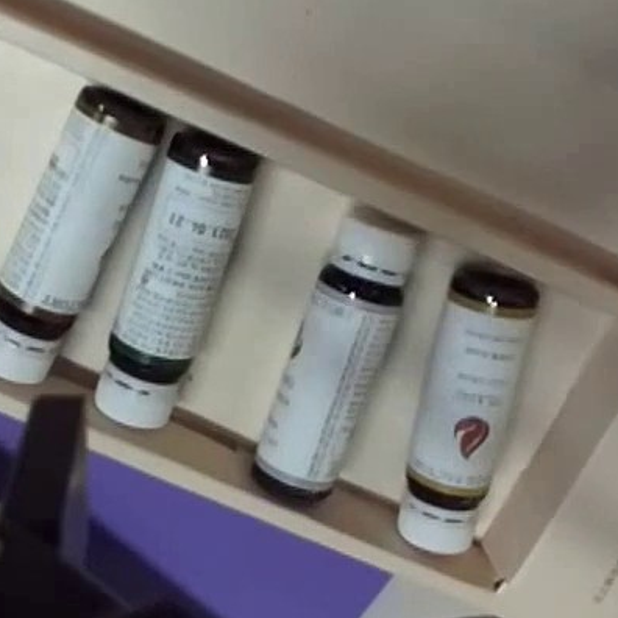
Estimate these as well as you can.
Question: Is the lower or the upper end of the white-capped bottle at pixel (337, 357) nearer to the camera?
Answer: upper

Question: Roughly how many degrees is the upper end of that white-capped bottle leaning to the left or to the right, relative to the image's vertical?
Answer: 22 degrees right

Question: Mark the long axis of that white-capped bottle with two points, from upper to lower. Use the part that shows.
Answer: (393, 218) and (282, 496)

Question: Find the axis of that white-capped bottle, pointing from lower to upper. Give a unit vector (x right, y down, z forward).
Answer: (0.35, -0.91, -0.21)

